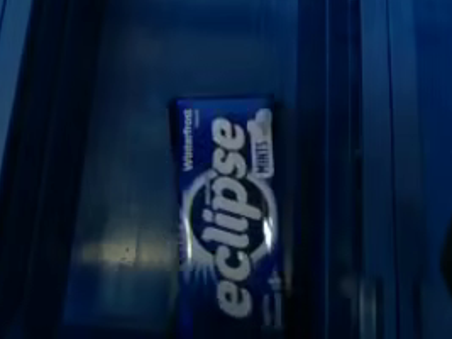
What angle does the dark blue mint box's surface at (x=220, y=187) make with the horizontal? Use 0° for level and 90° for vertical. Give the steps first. Normal (right, down, forward): (0.03, -0.15, -0.99)
Up: (0.05, -0.14, -0.99)
Result: 1 degree
